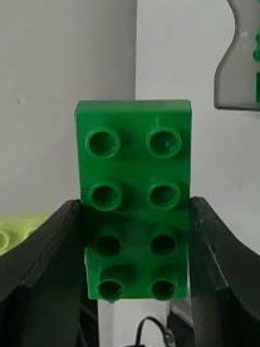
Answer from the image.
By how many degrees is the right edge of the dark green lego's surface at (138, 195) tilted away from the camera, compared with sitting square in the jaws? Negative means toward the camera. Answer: 0
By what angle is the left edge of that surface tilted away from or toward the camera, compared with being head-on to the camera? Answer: away from the camera by 3°
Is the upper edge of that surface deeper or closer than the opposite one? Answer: closer
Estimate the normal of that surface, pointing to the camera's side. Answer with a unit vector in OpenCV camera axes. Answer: [-0.06, 0.40, -0.91]
